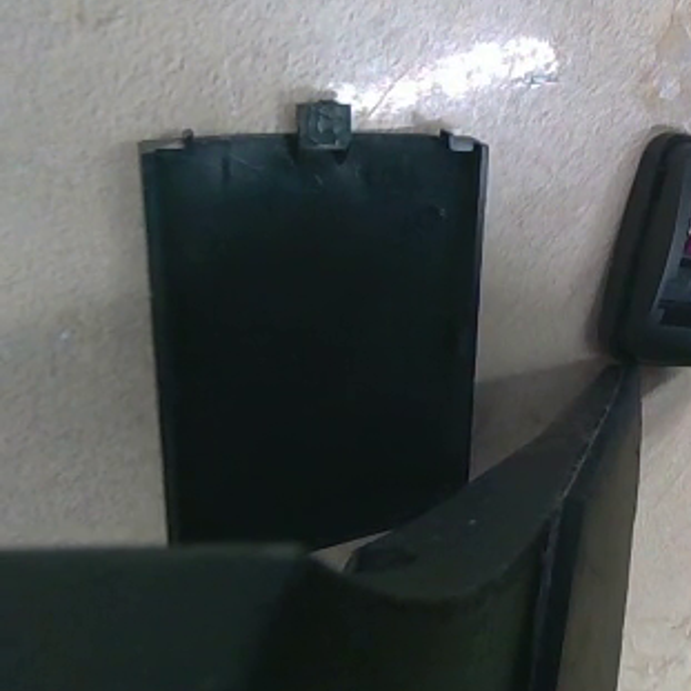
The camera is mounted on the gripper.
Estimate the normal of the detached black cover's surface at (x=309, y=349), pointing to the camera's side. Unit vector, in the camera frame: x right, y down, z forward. (0.31, 0.39, -0.87)
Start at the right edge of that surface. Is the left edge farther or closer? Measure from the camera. Closer
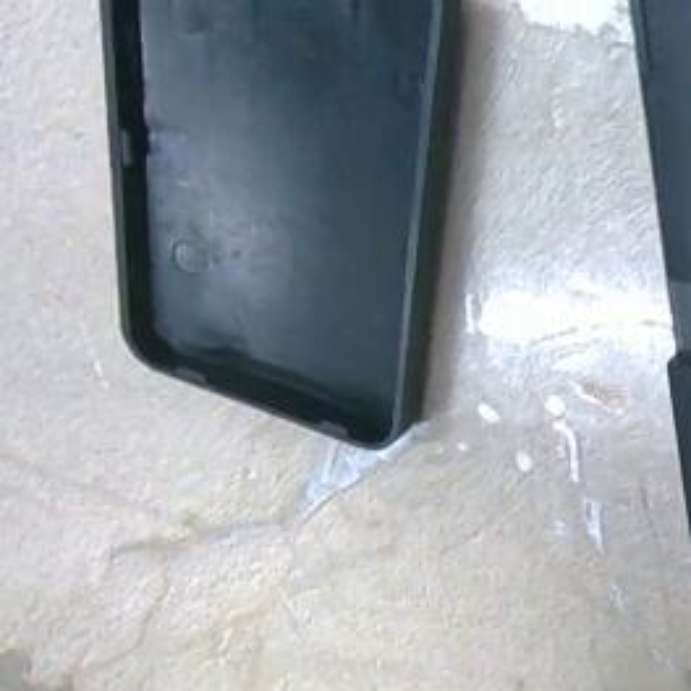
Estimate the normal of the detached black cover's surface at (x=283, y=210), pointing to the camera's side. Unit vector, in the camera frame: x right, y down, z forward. (-0.58, 0.25, -0.77)
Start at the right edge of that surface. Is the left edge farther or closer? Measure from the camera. Farther
